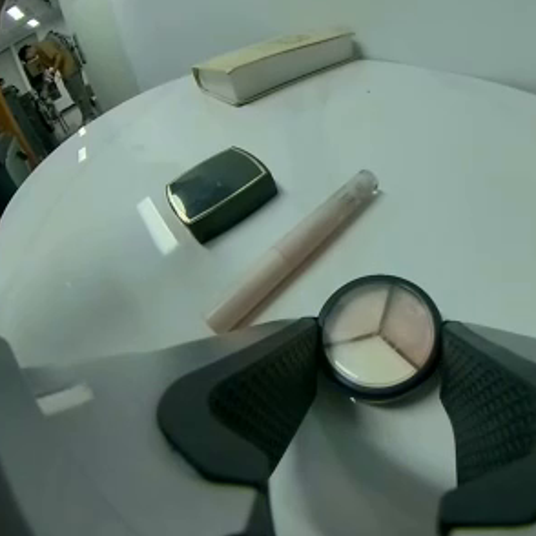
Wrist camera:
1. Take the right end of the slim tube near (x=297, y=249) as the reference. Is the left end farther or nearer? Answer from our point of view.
Nearer
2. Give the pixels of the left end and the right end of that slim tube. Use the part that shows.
(x=213, y=330) and (x=375, y=176)
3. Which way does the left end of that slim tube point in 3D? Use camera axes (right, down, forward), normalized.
x=-0.72, y=0.68, z=-0.10
